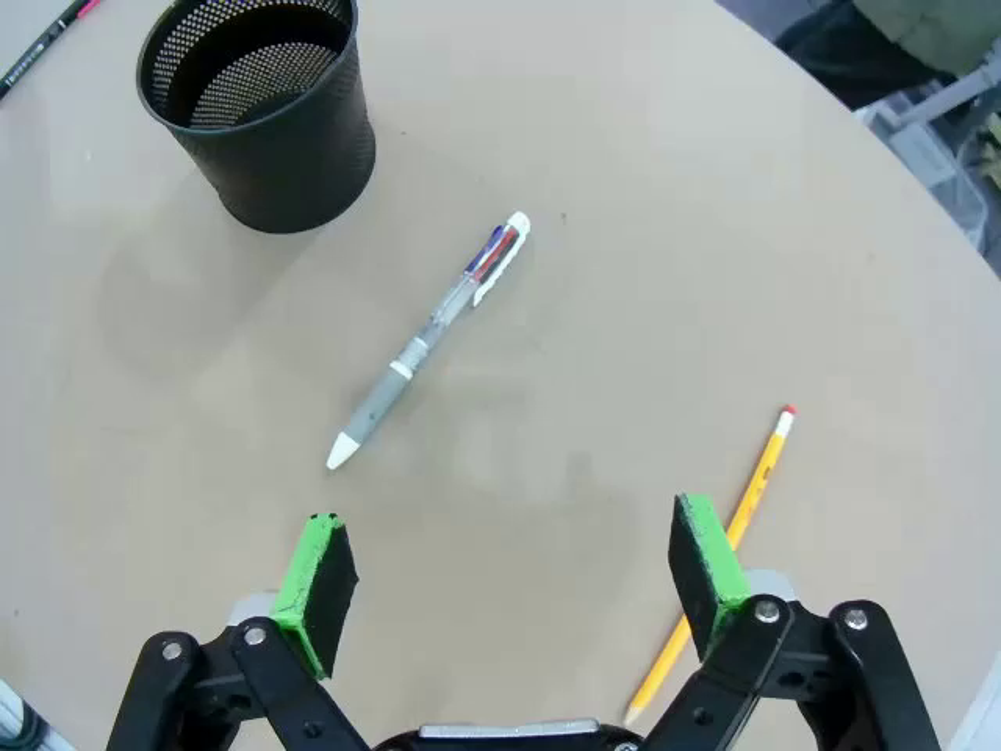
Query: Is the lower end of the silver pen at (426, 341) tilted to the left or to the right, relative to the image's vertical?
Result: left
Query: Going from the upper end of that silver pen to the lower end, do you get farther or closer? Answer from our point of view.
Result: closer
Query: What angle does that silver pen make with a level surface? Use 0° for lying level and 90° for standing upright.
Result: 1°
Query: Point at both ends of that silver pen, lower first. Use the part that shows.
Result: (328, 468) and (527, 217)
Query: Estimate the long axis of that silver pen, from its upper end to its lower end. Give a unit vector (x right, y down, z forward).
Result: x=-0.59, y=0.78, z=-0.18
